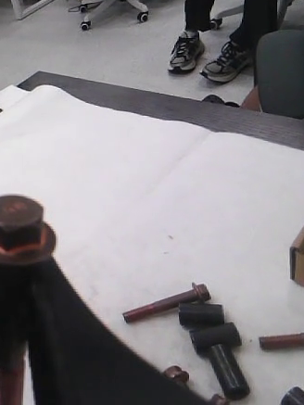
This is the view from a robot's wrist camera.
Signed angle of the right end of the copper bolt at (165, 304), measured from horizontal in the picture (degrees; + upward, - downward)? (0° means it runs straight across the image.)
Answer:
19
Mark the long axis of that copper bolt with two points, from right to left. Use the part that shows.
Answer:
(207, 289) and (124, 318)
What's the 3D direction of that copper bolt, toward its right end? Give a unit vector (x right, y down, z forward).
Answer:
(0.92, -0.40, 0.04)
